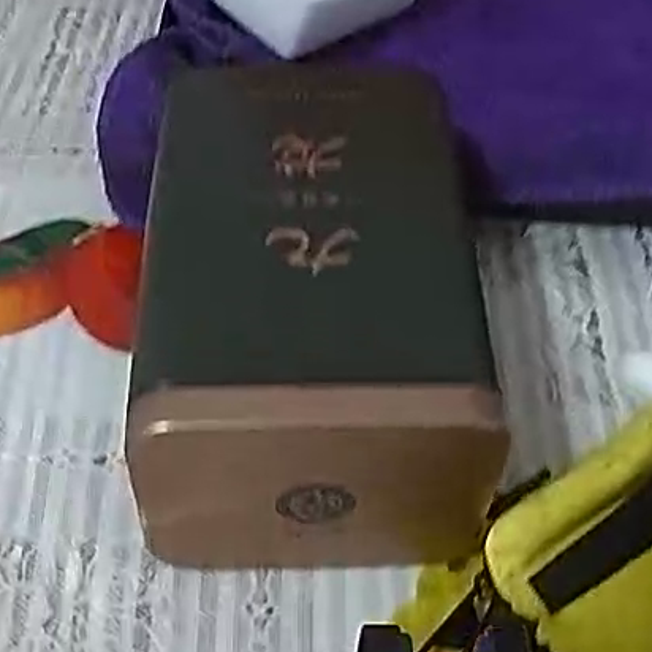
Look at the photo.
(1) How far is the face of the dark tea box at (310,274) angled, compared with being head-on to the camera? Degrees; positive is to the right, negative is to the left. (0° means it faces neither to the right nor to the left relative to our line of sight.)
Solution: 2
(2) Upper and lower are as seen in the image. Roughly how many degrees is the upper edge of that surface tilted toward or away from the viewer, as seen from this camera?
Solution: Away from the viewer by 42 degrees.
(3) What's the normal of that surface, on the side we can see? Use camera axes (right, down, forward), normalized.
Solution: [0.04, -0.63, -0.78]
